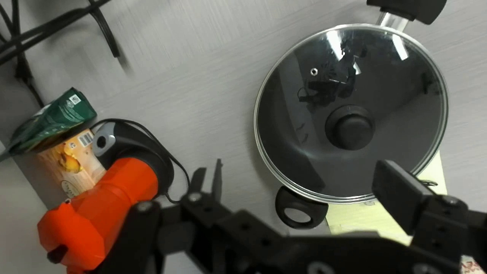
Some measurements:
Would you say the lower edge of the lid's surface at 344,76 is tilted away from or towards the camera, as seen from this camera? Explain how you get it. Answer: Normal (right, down, forward): x=-0.18, y=0.37, z=-0.91
Result: Away from the camera
